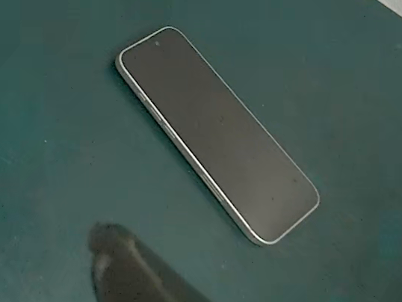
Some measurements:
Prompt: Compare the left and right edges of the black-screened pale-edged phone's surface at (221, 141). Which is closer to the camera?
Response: Left

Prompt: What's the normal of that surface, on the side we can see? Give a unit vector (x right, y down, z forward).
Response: [0.59, -0.34, -0.73]

